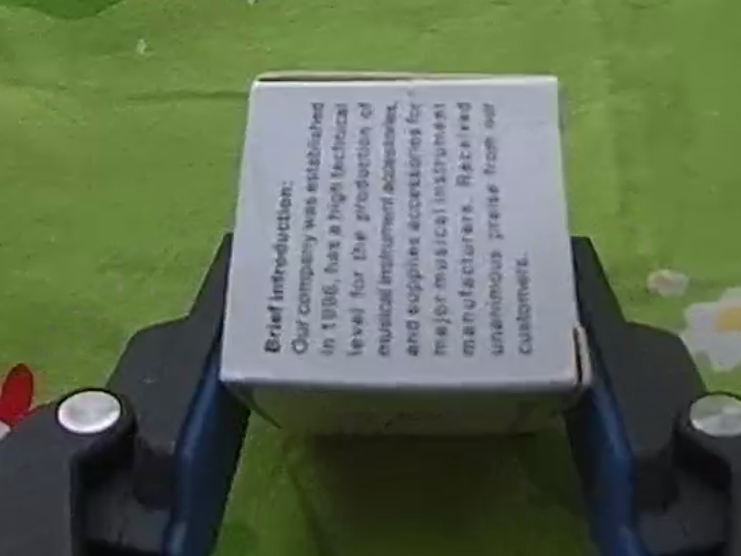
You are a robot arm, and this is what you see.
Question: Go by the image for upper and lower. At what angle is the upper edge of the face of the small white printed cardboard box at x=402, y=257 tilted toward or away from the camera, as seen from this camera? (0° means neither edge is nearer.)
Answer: 19 degrees away from the camera.

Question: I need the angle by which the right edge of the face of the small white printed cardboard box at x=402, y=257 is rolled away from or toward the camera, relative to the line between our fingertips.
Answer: 2 degrees toward the camera.

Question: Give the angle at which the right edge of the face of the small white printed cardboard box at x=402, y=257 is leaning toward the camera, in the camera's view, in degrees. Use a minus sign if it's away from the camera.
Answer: 3

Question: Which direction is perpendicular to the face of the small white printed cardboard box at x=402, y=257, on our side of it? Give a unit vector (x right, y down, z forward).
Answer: [-0.08, -0.31, -0.95]

